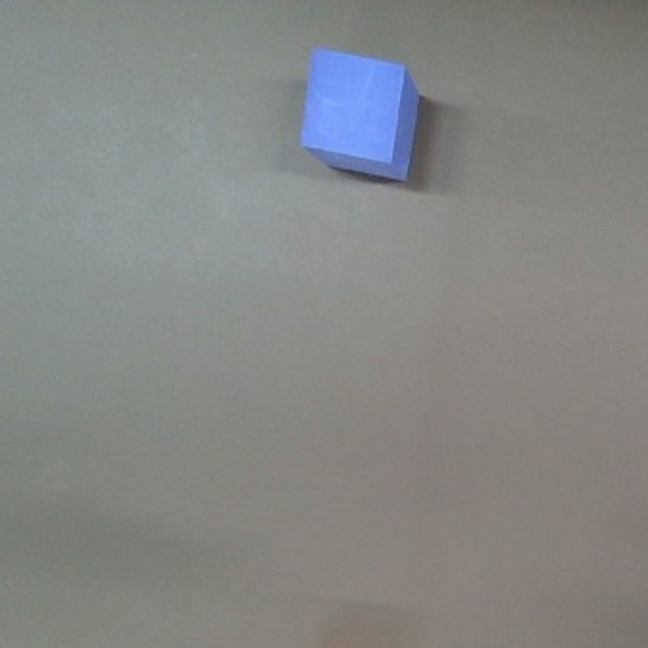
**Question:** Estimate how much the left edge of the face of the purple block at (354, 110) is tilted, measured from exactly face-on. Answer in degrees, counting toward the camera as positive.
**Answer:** -13

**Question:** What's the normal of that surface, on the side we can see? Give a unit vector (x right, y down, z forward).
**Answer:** [-0.26, 0.01, -0.97]

